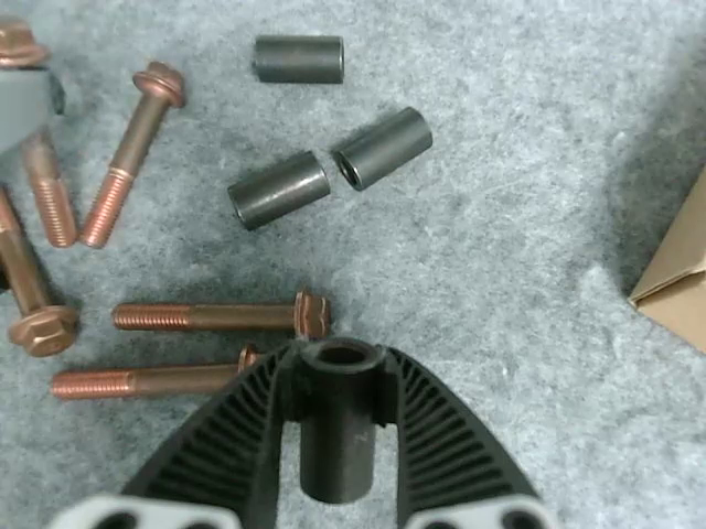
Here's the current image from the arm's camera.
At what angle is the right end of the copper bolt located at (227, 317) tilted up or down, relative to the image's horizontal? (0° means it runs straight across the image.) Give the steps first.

Ends: right (329, 315); left (112, 320)
Result: 1° up

